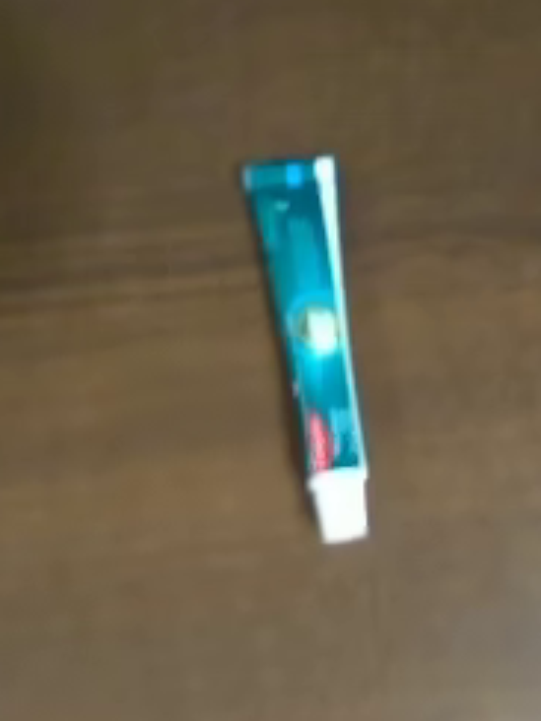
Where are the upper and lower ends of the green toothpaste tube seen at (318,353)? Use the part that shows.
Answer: (285,158) and (349,540)
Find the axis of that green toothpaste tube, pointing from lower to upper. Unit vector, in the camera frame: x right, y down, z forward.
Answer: (-0.15, -0.93, 0.33)
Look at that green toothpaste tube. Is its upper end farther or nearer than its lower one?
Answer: Farther
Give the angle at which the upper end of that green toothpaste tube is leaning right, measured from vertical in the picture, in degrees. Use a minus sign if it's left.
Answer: -10
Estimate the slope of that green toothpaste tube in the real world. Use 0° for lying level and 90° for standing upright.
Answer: 6 degrees
